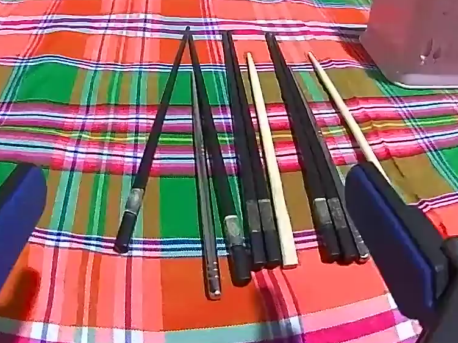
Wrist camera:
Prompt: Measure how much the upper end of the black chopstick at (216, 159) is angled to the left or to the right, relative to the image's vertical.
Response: to the left by 12°

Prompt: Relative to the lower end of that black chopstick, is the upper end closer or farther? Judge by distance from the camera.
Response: farther

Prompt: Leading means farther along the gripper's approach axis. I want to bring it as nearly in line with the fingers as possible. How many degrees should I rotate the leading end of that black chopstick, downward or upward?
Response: turn it downward by 15°

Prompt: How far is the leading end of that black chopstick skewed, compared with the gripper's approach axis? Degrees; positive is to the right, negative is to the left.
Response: -6

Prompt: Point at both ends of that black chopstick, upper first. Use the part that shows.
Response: (188, 32) and (243, 285)

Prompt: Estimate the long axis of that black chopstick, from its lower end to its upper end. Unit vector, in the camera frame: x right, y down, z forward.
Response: (-0.18, -0.73, 0.66)

